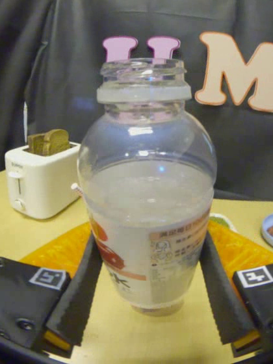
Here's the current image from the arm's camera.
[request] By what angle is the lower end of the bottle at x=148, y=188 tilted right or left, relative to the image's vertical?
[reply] 2° right.
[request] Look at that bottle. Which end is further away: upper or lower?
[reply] Lower.
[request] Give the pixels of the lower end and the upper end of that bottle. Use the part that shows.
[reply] x=154, y=314 and x=145, y=58
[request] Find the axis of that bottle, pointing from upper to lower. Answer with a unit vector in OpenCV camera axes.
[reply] [0.03, 0.96, 0.29]
